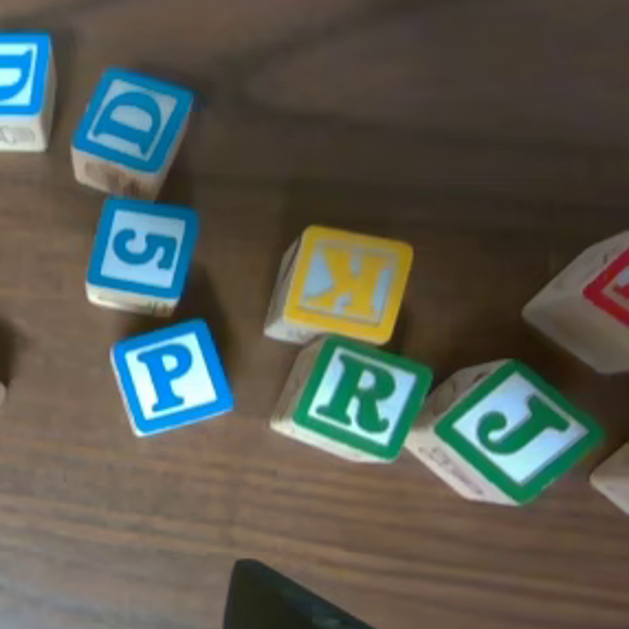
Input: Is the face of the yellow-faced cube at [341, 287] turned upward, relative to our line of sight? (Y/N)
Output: Y
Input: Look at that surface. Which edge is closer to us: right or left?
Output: the left edge
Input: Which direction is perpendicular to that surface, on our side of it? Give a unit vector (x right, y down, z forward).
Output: x=0.22, y=-0.19, z=-0.96
